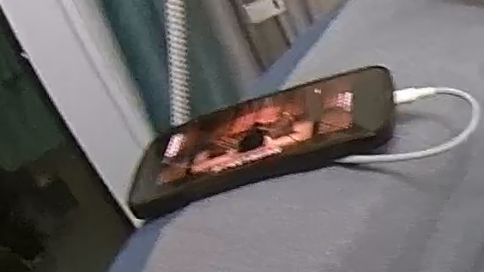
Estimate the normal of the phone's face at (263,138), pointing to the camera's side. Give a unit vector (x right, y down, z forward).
[-0.38, -0.78, -0.49]

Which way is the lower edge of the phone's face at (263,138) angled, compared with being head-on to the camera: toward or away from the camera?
Toward.

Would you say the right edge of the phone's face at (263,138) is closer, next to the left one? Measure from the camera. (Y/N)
Y

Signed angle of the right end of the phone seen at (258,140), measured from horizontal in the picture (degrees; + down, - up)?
-19

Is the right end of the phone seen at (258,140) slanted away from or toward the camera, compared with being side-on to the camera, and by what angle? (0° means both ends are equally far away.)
Toward by 15 deg.

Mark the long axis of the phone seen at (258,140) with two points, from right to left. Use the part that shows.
(396,98) and (125,192)

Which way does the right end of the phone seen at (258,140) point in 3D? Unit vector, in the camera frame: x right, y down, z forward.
[0.92, -0.28, -0.27]

